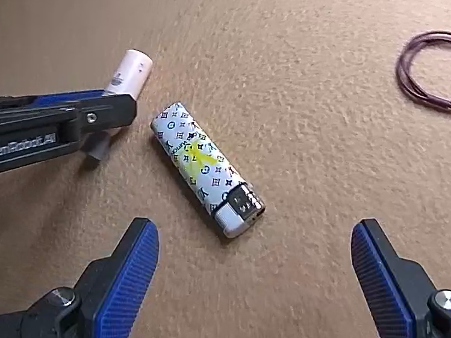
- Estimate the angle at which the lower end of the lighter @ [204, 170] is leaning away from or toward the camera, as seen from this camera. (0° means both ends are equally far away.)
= 31 degrees toward.
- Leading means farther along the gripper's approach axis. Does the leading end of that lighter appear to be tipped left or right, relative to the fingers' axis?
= Left.
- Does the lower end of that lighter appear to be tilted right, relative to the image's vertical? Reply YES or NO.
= YES
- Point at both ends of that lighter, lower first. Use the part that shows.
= [248, 229] and [161, 111]
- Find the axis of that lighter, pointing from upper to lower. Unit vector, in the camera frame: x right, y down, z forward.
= [0.54, 0.70, -0.47]
